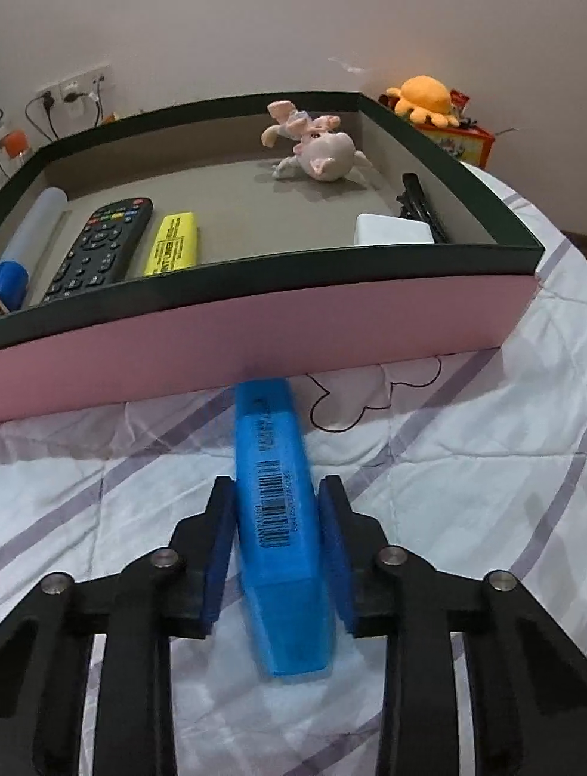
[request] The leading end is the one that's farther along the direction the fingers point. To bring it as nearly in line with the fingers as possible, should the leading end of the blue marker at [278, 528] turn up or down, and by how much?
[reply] turn it down by 41 degrees
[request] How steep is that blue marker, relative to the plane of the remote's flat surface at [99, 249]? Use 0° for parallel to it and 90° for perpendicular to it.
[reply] 0 degrees
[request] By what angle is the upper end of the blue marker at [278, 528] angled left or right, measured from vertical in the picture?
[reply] left by 7 degrees
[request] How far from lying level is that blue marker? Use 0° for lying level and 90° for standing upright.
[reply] 2 degrees
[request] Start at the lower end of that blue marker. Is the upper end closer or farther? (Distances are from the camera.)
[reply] farther
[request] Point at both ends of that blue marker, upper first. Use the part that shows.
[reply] [259, 380] and [297, 674]
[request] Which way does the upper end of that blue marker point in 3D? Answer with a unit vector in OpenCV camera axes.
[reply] x=-0.15, y=-0.82, z=0.55
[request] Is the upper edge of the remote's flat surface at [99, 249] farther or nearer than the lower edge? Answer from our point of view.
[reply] farther
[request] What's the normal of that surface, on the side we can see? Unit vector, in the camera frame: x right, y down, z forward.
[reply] x=0.00, y=-0.56, z=-0.83
